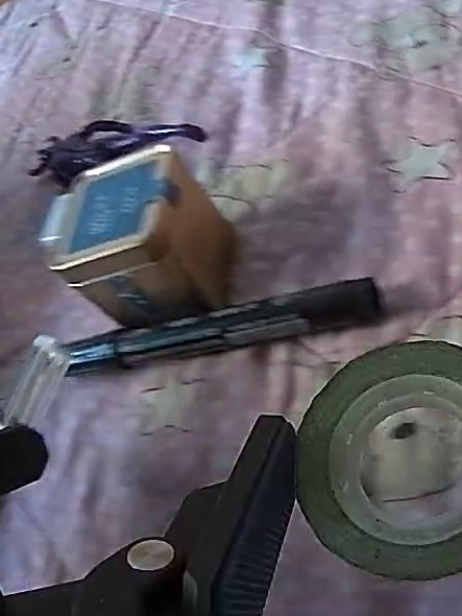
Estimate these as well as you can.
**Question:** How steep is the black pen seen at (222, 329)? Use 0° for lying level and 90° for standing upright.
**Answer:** 1 deg

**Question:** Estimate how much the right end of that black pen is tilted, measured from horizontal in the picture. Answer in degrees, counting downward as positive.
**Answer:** -12

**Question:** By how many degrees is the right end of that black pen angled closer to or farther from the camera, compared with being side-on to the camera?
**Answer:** 27 deg closer

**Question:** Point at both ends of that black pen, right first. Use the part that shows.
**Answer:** (380, 296) and (65, 361)

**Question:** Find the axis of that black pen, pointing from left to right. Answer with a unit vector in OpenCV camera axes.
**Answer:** [0.89, -0.20, -0.41]

